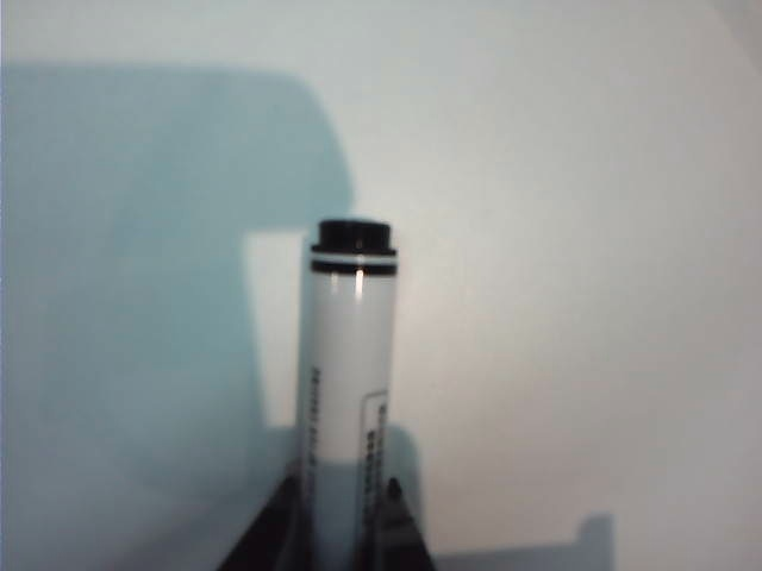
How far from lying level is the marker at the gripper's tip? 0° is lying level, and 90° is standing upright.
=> 1 deg
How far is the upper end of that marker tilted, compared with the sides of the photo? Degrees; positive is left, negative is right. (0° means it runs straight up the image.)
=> -3
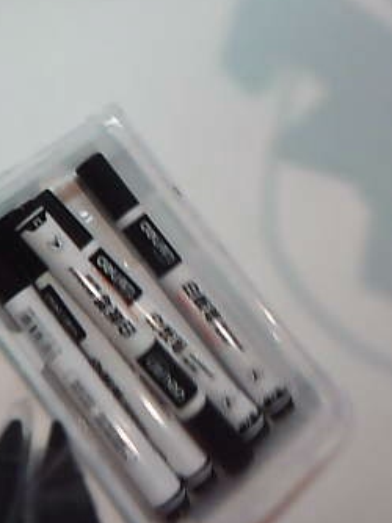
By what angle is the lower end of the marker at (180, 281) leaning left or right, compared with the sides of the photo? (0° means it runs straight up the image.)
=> 37 deg right
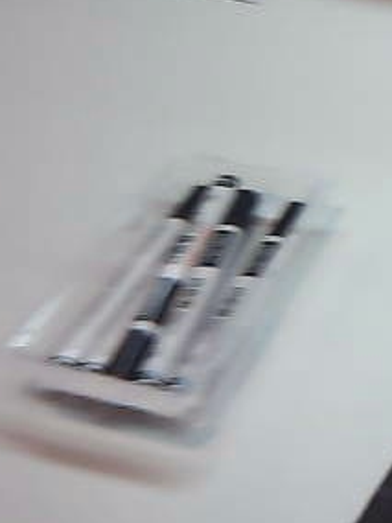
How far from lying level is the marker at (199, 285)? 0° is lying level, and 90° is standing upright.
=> 0 deg
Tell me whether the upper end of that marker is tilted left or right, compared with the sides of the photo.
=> Right
